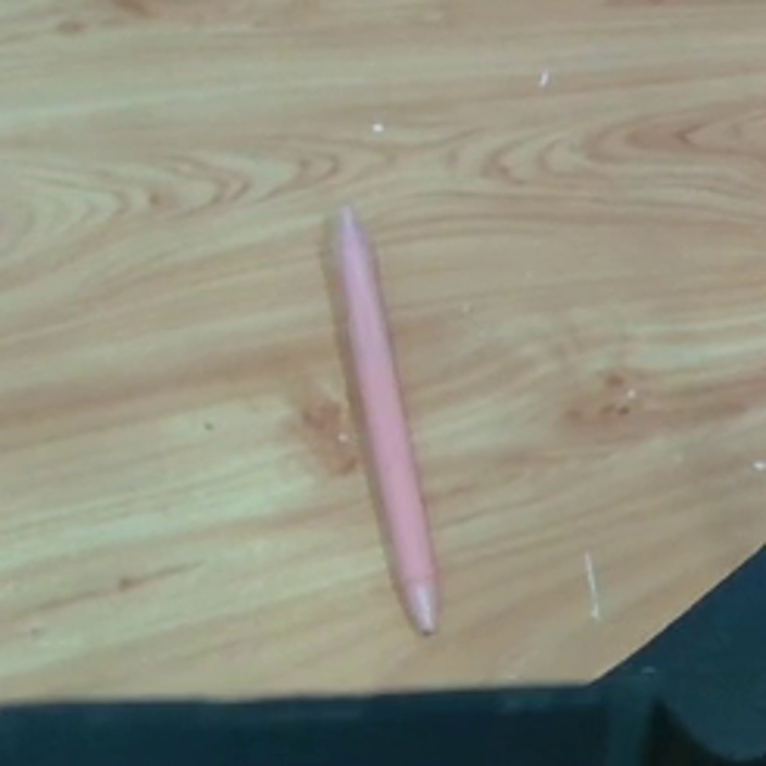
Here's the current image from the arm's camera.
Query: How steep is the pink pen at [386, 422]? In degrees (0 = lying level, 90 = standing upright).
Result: 1°
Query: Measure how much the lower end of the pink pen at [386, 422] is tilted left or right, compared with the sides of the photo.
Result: right by 11°
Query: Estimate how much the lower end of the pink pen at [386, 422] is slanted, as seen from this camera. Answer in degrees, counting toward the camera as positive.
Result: 21
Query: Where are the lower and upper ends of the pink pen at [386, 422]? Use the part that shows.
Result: [426, 634] and [346, 209]
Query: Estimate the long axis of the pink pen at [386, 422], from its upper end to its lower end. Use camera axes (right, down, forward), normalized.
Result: [0.17, 0.91, -0.38]
